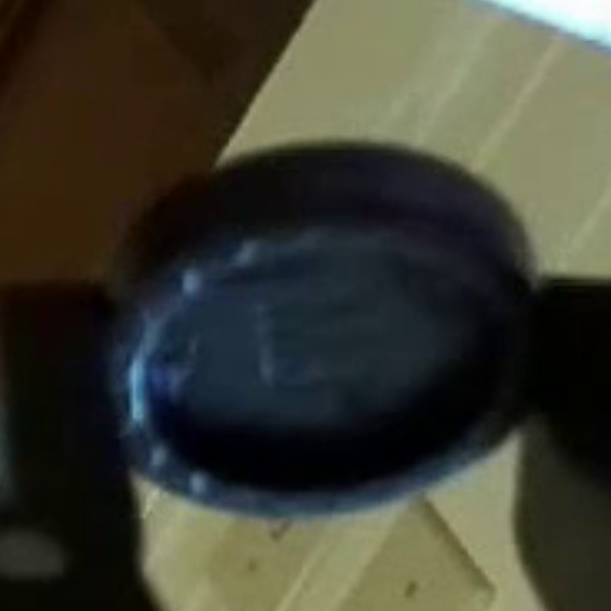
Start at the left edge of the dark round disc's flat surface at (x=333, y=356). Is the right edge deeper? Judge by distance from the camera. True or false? True.
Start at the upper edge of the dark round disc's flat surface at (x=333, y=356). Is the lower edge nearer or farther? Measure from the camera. Farther.
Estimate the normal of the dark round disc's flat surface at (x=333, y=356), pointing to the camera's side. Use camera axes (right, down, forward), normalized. x=0.22, y=0.66, z=-0.72
